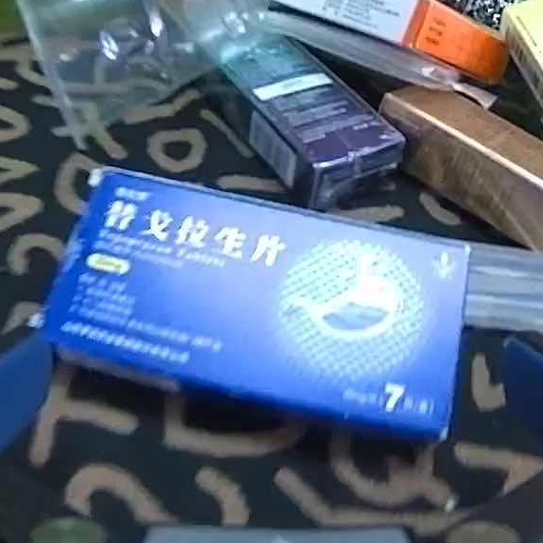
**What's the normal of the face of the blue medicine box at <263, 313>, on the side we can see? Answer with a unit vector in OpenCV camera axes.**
[0.03, -0.43, -0.90]

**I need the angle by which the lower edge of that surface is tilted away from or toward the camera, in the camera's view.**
22° toward

